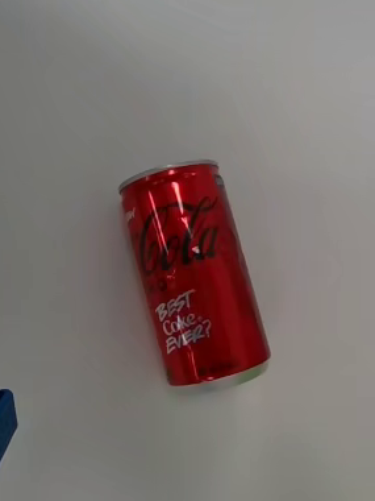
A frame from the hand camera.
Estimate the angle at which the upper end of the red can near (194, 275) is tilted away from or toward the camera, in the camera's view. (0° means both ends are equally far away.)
4 degrees away.
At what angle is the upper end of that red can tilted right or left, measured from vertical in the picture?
13 degrees left.
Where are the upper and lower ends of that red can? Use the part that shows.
(168, 165) and (220, 387)
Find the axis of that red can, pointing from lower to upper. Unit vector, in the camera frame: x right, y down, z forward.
(-0.23, -0.97, 0.11)
